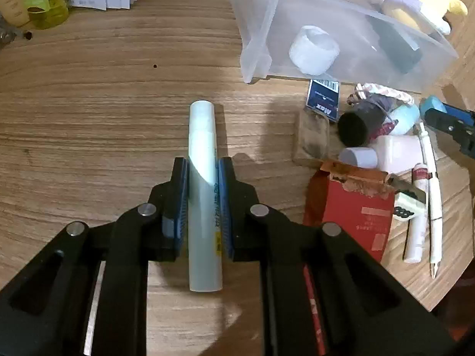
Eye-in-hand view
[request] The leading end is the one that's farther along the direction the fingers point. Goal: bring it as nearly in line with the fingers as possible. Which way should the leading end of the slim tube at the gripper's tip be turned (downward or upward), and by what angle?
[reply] turn it down by 38°
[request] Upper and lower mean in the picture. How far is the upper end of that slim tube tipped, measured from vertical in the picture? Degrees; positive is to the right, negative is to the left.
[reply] -1
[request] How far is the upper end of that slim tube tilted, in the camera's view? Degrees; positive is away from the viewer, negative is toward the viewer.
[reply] 17
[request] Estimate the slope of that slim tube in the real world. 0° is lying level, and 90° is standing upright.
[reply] 0°
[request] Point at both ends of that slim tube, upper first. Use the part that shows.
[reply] (x=201, y=100) and (x=205, y=292)
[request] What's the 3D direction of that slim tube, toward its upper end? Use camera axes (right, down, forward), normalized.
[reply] [-0.09, -0.94, 0.32]
